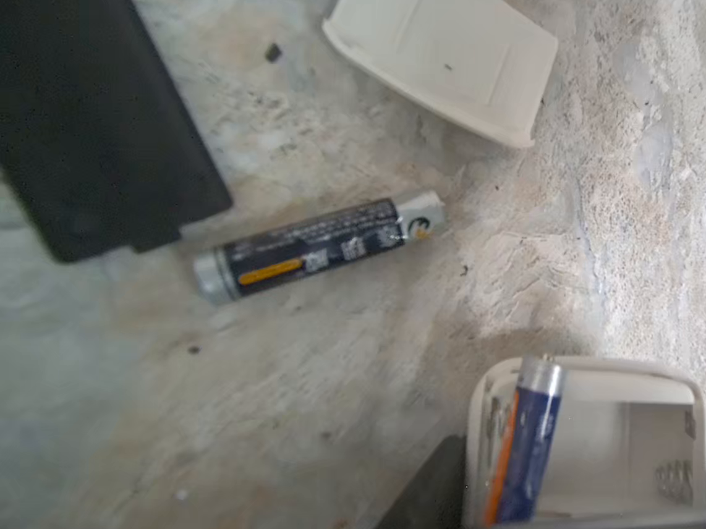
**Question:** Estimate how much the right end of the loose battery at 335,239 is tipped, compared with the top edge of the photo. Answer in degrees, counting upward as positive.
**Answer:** 18

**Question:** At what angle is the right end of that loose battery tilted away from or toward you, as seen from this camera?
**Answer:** away by 3°

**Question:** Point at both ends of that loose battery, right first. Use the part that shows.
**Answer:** 443,205 and 197,283

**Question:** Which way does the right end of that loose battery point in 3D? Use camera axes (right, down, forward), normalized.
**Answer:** [0.94, -0.33, 0.07]

